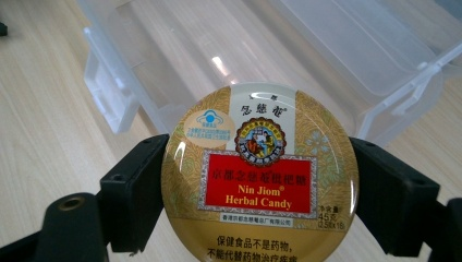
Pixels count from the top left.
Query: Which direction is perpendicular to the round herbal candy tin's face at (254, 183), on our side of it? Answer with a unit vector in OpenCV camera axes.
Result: [-0.06, -0.18, -0.98]
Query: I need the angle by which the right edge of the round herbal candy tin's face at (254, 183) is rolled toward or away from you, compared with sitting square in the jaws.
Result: 4 degrees toward
